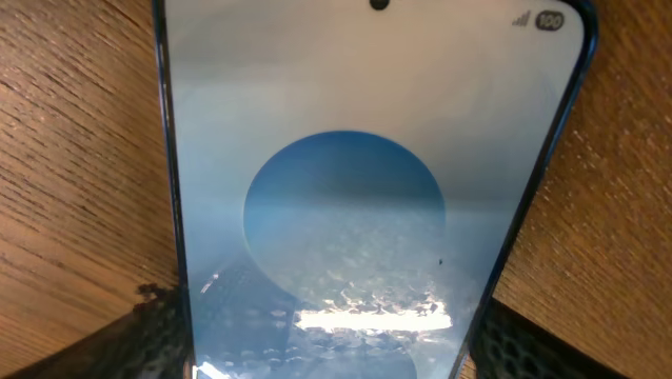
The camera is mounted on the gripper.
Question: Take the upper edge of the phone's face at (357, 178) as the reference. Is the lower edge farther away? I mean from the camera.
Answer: yep

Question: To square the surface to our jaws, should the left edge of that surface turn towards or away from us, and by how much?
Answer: turn it 1° towards us

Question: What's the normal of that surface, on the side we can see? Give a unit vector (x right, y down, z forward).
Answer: x=-0.02, y=0.43, z=-0.90

